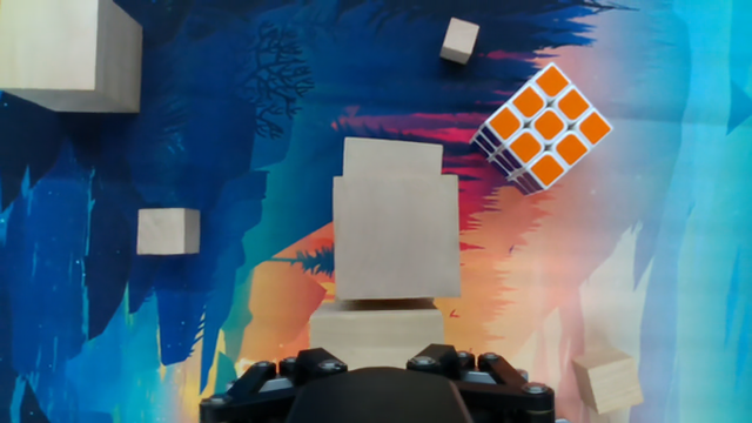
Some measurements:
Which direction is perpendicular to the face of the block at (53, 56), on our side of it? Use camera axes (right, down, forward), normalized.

[0.02, -0.04, -1.00]

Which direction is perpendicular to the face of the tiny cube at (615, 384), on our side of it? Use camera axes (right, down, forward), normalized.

[0.00, -0.05, -1.00]

